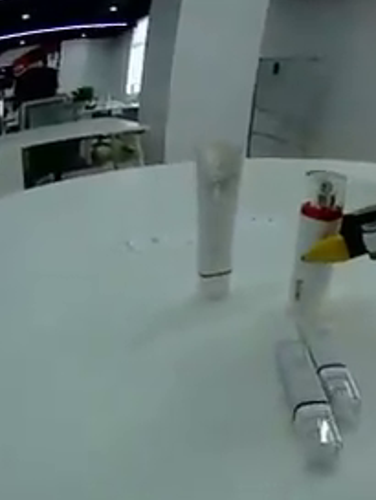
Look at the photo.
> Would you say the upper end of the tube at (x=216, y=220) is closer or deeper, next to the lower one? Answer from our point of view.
closer
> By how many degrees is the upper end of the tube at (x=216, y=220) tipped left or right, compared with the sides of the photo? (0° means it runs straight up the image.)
right by 4 degrees
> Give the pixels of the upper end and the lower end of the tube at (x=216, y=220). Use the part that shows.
(x=223, y=143) and (x=212, y=297)
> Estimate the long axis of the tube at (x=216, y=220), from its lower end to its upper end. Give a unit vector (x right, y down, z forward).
x=0.01, y=-0.95, z=-0.32
